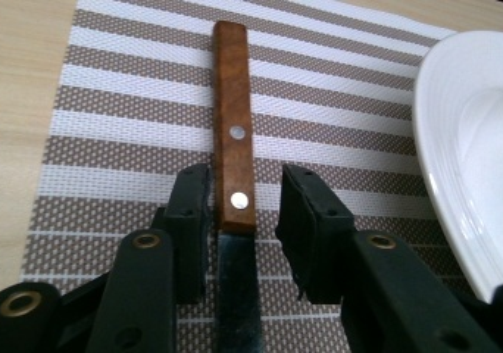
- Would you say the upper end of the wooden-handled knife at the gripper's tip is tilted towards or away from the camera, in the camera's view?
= away
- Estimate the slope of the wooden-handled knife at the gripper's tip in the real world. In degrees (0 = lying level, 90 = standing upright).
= 5 deg
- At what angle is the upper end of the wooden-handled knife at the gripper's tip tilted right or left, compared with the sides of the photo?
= 1 deg left
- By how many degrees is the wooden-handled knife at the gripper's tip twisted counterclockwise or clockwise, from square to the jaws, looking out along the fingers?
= 0 deg
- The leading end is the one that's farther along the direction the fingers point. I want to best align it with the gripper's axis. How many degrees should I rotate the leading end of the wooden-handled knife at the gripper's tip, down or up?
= turn it 49 deg down
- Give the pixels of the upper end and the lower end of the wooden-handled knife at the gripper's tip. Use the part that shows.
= [230, 20] and [238, 350]
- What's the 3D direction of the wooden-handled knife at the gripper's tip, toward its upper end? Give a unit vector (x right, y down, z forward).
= x=-0.04, y=-0.92, z=0.40
